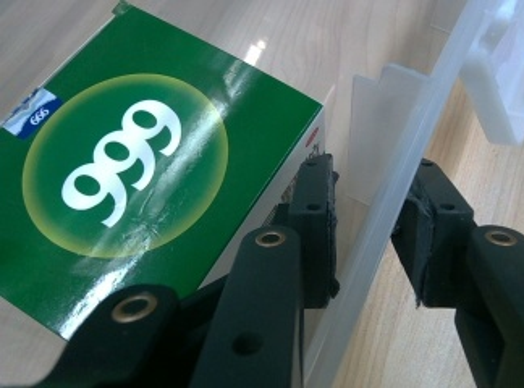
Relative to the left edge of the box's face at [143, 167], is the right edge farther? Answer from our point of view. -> No.
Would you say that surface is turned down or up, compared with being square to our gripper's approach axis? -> Up.
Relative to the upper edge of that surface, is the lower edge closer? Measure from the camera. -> Yes.
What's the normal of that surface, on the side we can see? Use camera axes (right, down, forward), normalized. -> x=-0.17, y=-0.31, z=-0.94
